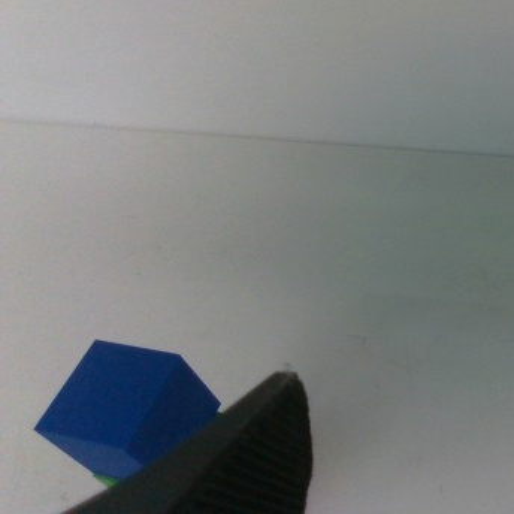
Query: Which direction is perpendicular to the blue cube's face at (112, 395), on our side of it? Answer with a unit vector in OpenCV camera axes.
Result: (-0.30, -0.63, -0.72)
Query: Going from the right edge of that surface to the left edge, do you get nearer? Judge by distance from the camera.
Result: No
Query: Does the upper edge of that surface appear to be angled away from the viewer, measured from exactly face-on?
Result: Yes
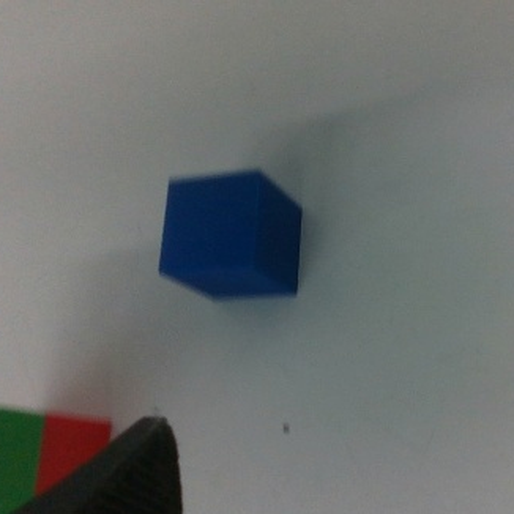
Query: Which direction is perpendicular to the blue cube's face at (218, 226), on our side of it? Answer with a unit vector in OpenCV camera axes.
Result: (-0.44, -0.32, -0.84)
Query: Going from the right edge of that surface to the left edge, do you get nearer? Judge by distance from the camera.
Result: No
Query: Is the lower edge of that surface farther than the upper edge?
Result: No
